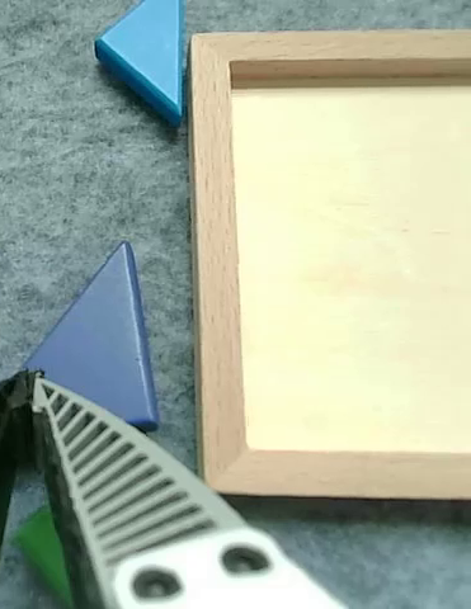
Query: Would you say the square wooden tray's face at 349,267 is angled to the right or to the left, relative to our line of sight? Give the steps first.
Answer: Normal (right, down, forward): (0.24, -0.25, -0.94)
Result: right
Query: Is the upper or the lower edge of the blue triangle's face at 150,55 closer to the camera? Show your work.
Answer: Normal (right, down, forward): (0.21, -0.26, -0.94)
Result: lower
